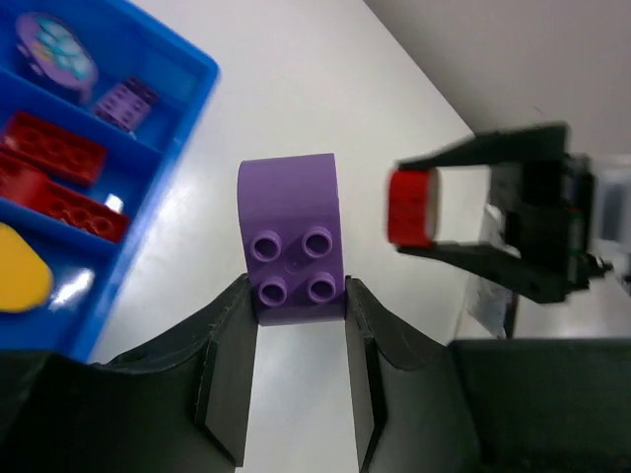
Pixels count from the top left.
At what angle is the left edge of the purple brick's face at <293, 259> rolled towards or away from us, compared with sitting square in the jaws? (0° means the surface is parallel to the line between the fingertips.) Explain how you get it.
Normal (right, down, forward): (0.01, 0.28, -0.96)
Line between the fingertips: (1.00, -0.01, -0.01)
Result: towards us by 1 deg
